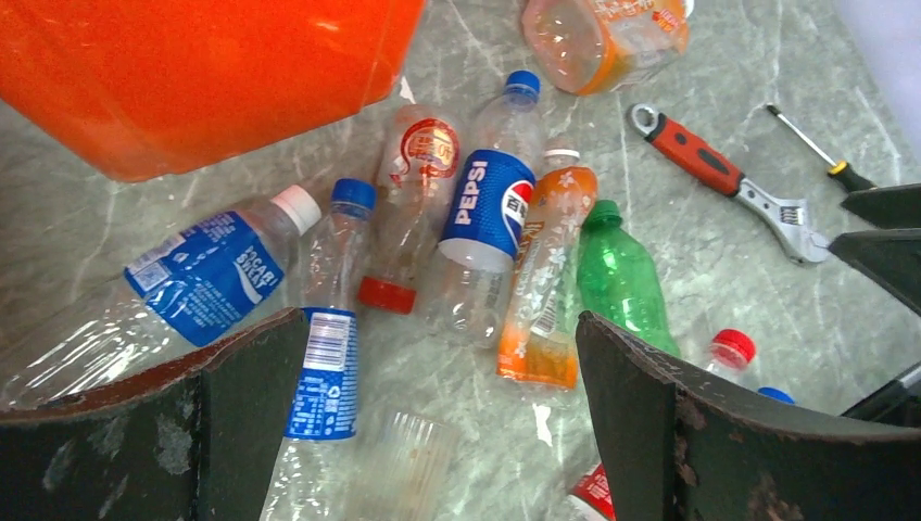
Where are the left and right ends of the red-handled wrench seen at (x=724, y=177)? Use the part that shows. (x=629, y=111) and (x=833, y=253)
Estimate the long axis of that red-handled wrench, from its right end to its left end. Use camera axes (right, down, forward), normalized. [-0.85, -0.51, -0.13]
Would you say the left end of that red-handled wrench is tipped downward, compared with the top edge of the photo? Nope
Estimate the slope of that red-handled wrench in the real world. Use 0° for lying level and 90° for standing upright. 0 degrees
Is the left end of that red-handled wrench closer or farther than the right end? Closer
